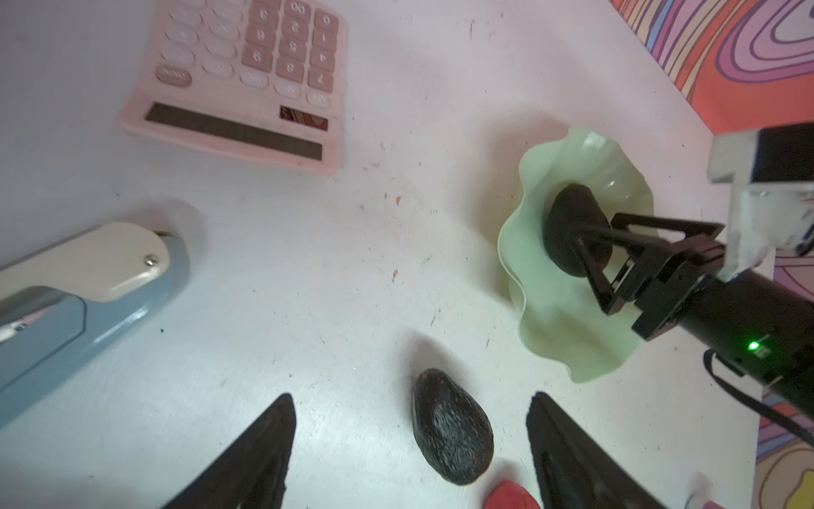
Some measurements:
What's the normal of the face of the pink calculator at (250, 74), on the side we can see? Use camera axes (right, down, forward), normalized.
[0.41, -0.19, -0.89]
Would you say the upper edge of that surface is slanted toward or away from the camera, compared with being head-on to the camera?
away
